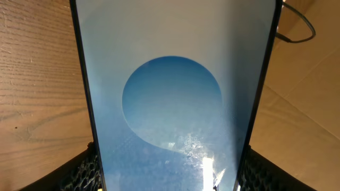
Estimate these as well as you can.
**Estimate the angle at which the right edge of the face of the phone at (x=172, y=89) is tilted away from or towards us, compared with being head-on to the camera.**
away by 1°

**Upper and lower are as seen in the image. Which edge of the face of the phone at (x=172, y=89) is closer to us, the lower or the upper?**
upper

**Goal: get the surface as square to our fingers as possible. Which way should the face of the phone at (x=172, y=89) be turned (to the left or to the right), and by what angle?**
0°

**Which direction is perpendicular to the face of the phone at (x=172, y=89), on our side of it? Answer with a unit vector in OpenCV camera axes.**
(0.00, 0.36, -0.93)

